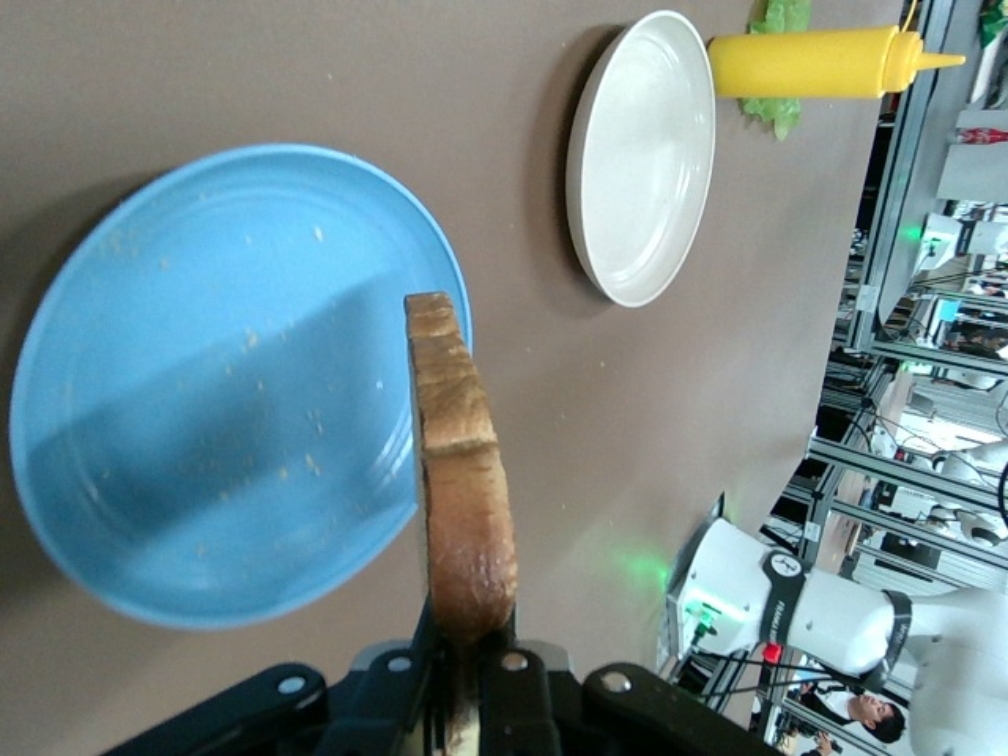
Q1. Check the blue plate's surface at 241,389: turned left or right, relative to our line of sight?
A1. right

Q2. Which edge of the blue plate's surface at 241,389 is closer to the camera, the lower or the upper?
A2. upper

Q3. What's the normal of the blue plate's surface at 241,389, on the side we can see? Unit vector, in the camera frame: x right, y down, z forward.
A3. [0.78, 0.25, -0.57]

